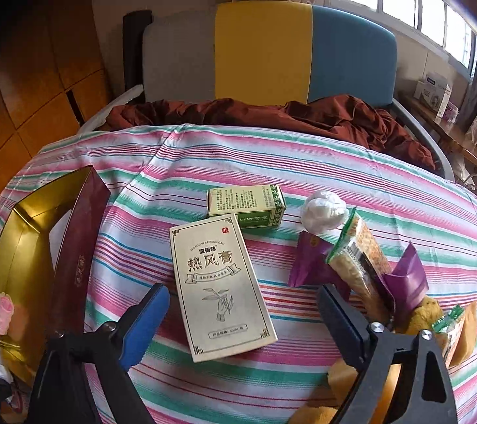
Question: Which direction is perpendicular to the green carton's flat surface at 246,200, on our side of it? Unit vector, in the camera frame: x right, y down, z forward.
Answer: [-0.01, -0.57, -0.82]

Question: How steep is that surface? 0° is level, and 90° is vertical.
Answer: 3°

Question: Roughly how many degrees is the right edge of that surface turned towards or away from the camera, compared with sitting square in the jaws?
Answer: 0°

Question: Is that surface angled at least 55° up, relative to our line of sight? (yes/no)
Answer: no

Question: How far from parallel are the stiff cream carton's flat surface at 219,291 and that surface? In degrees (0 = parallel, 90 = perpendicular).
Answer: 3°

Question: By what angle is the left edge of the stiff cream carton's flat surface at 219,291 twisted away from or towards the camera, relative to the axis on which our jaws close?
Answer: 0°

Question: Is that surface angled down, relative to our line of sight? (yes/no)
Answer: no

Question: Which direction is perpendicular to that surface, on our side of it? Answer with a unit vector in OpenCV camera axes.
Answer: [-0.01, -0.61, -0.79]

